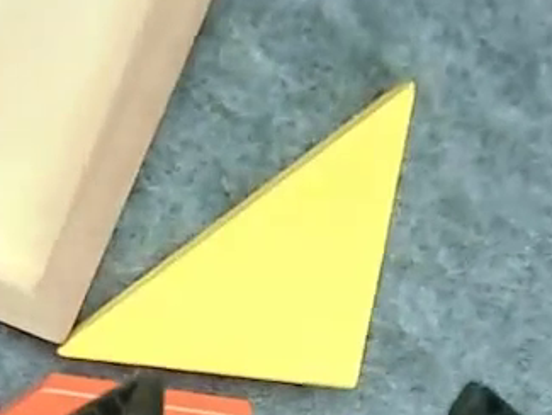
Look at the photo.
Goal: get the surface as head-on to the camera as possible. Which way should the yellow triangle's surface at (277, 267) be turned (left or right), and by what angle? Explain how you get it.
Normal (right, down, forward): [0.05, 0.23, -0.97]
Result: Turn it 3 deg left.
